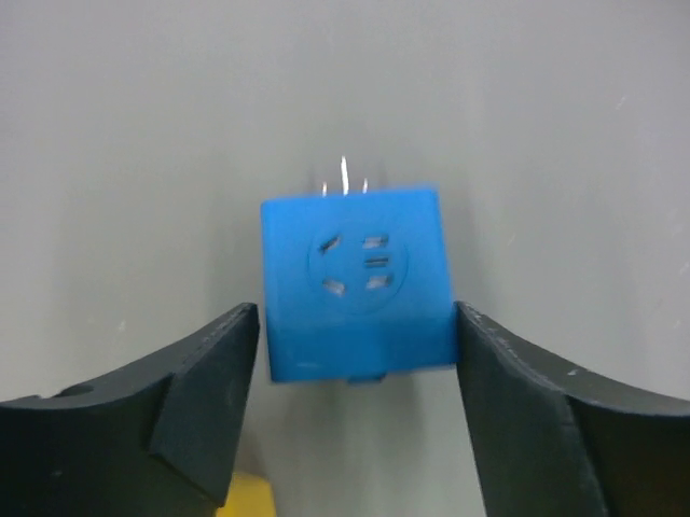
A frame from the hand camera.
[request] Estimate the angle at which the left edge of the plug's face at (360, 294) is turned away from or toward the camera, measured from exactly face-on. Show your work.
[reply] Normal (right, down, forward): (0.01, -0.22, -0.98)
Result: Toward by 3°
